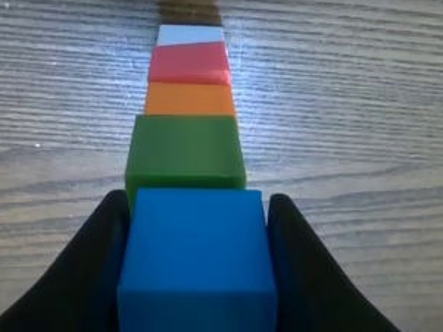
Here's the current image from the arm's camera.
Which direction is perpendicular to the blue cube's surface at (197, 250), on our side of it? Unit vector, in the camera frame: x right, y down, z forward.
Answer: x=0.05, y=-0.77, z=-0.63
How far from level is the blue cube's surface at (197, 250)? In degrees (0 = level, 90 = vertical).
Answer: 84 degrees
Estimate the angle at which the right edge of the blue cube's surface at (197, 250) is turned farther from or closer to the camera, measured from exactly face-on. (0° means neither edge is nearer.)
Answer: farther from the camera by 2 degrees
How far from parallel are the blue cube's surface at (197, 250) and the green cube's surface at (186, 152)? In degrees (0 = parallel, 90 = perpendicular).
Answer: 0 degrees
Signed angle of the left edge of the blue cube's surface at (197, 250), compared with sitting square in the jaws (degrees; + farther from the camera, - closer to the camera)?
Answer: 0
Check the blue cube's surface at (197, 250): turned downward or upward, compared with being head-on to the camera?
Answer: upward
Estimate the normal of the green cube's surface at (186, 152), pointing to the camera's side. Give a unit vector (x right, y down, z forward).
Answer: x=0.06, y=-0.77, z=-0.63
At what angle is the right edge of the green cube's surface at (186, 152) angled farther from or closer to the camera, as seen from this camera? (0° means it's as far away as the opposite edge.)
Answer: farther from the camera by 1 degree
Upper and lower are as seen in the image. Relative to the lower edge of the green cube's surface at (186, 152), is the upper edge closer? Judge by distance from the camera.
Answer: nope
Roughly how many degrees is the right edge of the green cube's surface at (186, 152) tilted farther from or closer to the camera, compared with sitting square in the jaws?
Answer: 0 degrees
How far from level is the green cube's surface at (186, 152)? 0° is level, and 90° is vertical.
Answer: 84 degrees
